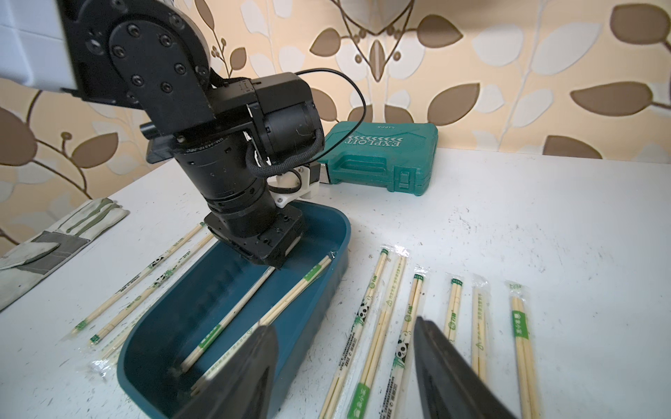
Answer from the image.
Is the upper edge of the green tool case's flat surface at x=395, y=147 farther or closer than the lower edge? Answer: farther
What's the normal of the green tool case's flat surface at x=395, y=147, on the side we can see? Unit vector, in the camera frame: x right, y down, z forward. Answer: x=-0.15, y=-0.74, z=-0.65
